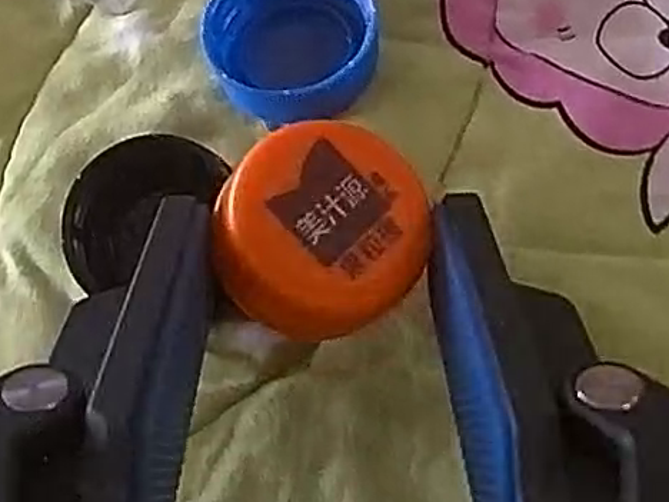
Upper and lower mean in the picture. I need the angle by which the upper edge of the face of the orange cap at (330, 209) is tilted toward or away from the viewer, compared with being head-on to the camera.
Away by 24 deg.
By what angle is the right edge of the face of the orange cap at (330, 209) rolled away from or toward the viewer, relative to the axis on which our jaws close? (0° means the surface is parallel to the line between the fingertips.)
Away by 12 deg.
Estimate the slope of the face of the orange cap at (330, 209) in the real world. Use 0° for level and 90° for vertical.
21 deg.
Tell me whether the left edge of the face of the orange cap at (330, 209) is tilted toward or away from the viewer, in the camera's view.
Toward.
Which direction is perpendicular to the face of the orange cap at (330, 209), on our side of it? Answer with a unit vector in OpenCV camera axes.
[0.22, -0.36, -0.91]
